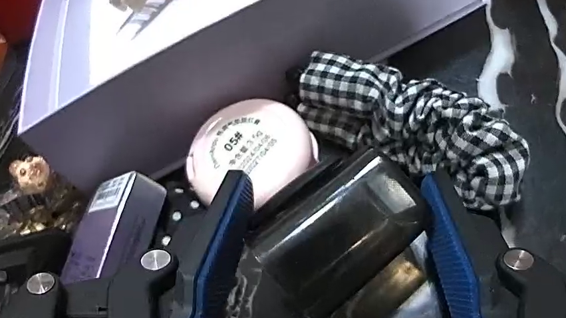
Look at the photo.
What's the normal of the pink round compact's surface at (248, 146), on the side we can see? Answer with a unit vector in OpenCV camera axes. x=-0.25, y=-0.47, z=-0.85
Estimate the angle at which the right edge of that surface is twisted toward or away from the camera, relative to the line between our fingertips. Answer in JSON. {"direction": "toward", "degrees": 8}
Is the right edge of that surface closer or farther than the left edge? Closer.
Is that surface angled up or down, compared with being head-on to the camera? Up.
